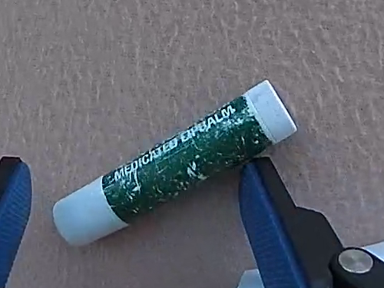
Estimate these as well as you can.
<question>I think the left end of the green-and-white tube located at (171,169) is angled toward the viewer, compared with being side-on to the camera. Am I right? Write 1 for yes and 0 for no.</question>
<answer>0</answer>
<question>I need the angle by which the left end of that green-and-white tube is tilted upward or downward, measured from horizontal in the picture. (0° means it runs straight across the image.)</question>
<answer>Down by 29°.</answer>
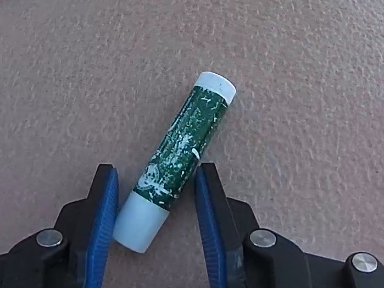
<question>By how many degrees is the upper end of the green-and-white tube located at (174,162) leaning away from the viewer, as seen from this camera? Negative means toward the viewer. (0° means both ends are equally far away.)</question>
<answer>6</answer>
